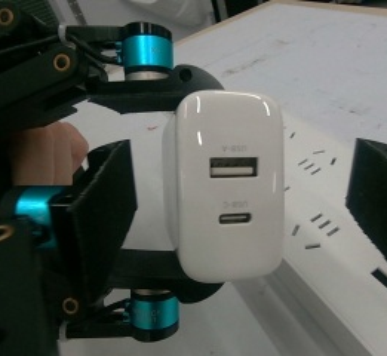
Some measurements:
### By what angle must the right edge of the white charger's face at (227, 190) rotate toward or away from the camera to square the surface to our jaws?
Turn it 6° toward the camera

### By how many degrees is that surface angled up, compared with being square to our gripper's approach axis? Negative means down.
14

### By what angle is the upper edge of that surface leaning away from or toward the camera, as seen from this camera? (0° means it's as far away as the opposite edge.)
6° toward

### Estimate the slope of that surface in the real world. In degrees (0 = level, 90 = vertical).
56°

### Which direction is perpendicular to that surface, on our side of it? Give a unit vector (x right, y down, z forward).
(0.04, 0.07, -1.00)

